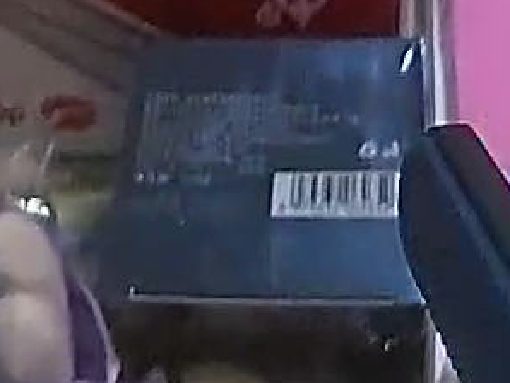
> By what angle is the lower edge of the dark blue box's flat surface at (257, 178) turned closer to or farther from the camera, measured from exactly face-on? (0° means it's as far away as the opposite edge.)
29° closer
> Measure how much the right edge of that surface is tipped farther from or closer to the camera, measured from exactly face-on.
3° closer
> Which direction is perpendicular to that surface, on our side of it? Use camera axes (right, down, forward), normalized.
x=-0.05, y=-0.47, z=-0.88
